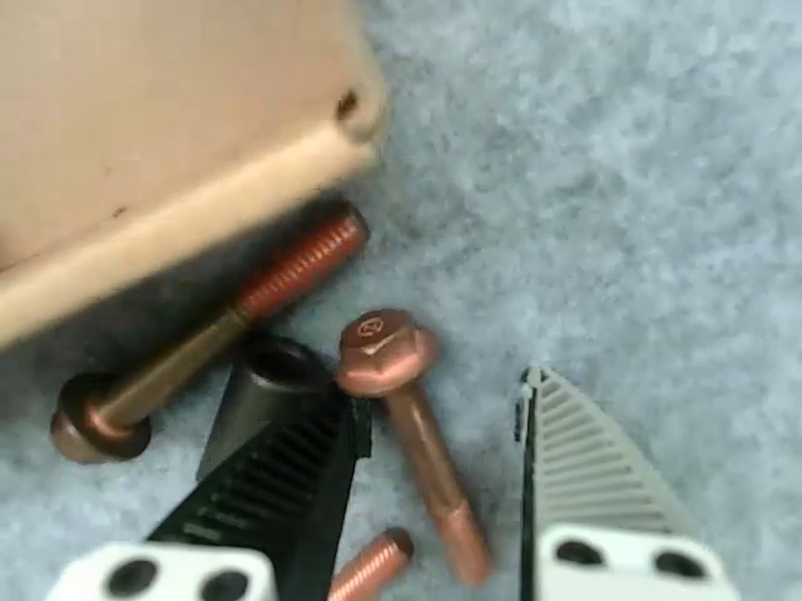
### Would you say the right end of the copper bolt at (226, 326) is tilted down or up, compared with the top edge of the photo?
Up

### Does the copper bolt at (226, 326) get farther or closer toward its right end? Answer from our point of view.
Closer

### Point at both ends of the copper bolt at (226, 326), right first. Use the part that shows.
(363, 219) and (63, 454)

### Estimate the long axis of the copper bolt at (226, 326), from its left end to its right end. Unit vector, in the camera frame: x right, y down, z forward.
x=0.79, y=-0.58, z=-0.19

